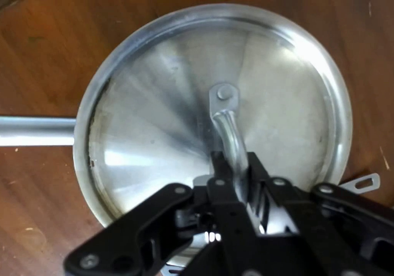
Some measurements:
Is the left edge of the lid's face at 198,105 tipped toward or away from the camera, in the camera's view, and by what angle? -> toward by 7 deg
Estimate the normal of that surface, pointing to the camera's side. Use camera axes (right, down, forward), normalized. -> (0.12, 0.23, -0.97)
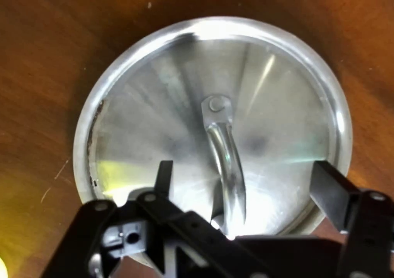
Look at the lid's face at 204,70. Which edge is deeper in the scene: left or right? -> right
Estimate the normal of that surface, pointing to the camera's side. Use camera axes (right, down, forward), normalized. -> (0.13, 0.34, -0.93)
